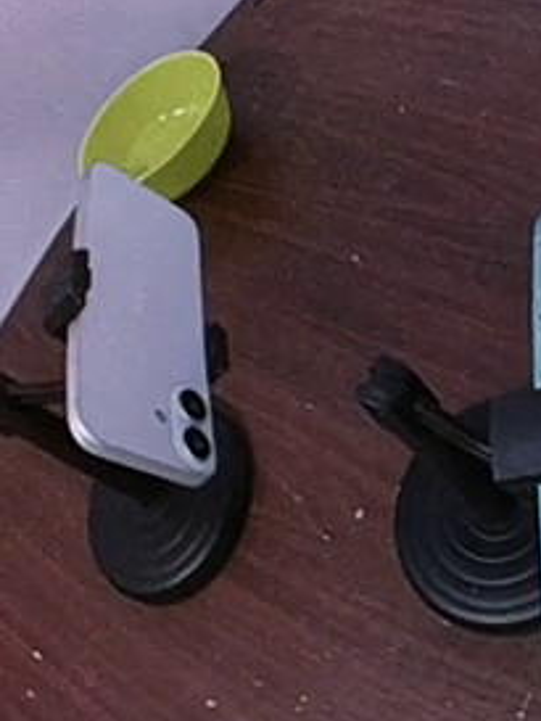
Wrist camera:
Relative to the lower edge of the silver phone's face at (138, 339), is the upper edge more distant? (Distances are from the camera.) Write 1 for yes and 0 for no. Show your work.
Normal (right, down, forward): (0.69, -0.51, -0.51)
Result: 1
